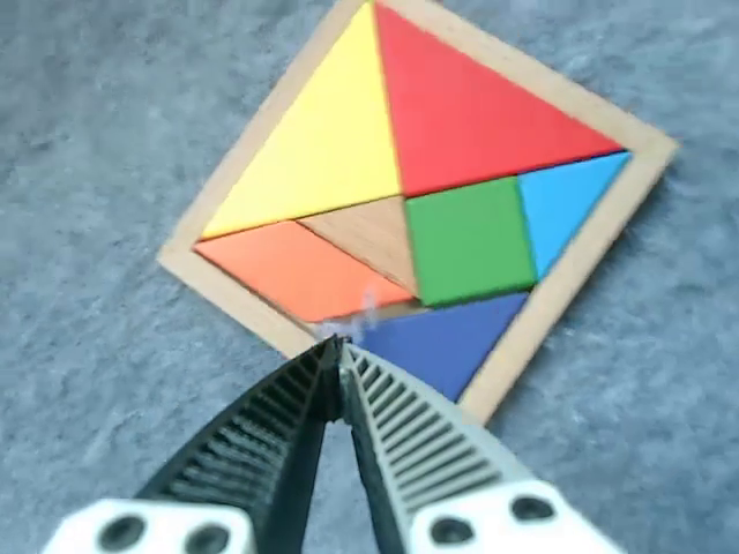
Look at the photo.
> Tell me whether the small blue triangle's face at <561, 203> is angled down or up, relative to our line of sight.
Up.
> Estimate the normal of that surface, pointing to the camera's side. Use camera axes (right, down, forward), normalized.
(-0.13, -0.12, -0.98)
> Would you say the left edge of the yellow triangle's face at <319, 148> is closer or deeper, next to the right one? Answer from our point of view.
Deeper.
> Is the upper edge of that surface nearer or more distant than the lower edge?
More distant.
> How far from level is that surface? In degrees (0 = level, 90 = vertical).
1 degree.
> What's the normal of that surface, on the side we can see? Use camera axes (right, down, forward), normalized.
(-0.17, -0.12, -0.98)
